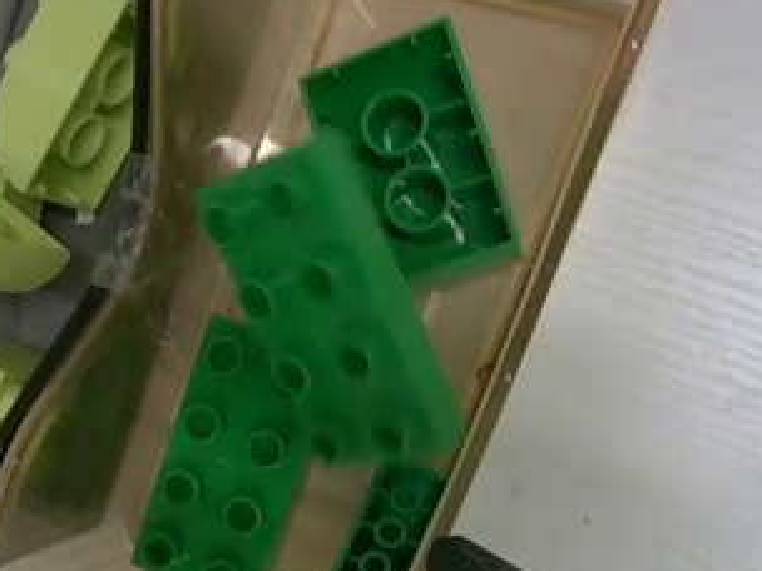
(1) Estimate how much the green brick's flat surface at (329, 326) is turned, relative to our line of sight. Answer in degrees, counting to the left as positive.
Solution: 19
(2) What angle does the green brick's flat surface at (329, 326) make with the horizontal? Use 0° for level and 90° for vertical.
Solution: 20°
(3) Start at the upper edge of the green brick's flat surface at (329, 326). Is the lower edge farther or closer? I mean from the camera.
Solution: Farther
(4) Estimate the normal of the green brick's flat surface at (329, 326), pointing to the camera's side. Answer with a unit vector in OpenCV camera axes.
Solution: (-0.26, 0.27, -0.93)
